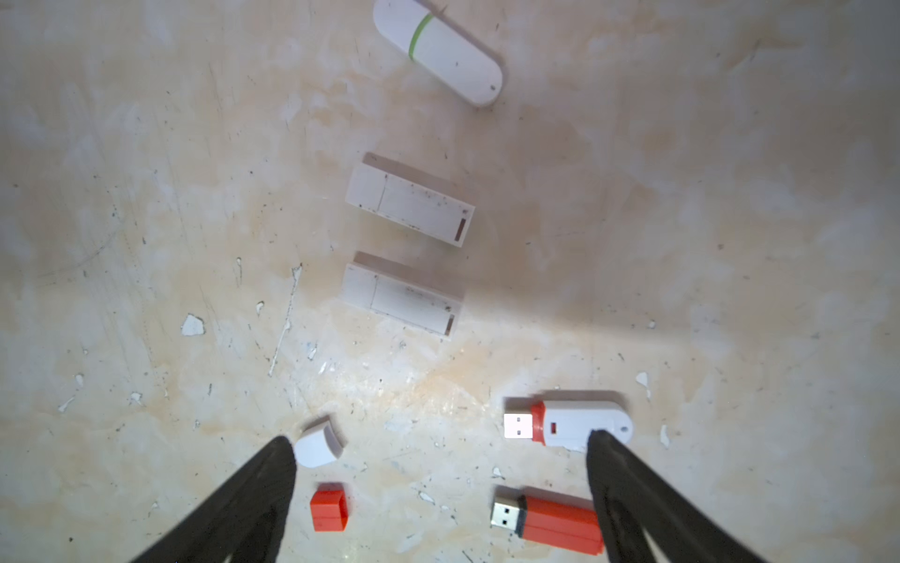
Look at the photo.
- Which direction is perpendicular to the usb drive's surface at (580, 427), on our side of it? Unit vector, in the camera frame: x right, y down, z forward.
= x=-0.06, y=0.15, z=-0.99
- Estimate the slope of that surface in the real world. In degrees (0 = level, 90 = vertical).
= 1°
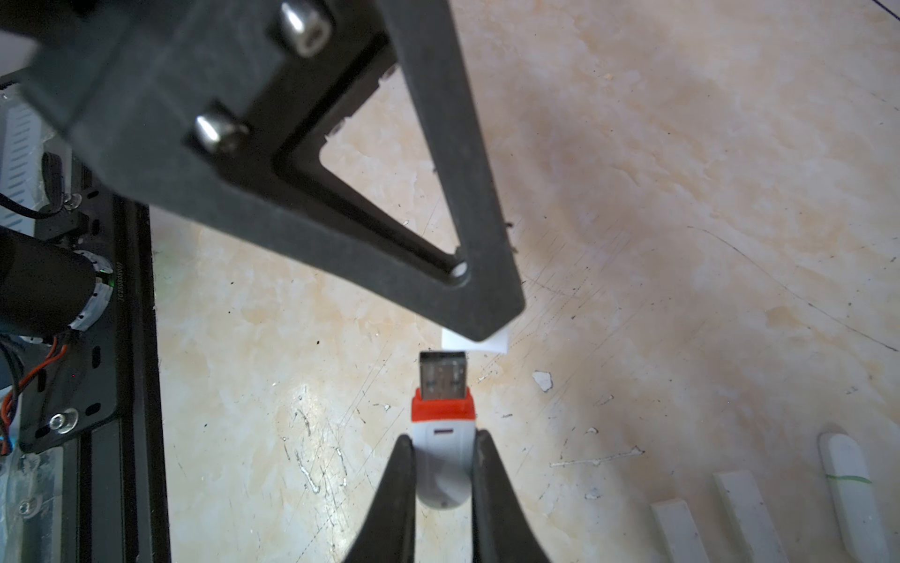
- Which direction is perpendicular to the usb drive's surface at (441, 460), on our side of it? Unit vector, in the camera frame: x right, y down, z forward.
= x=0.08, y=0.29, z=-0.95
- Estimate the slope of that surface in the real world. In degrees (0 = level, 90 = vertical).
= 36°
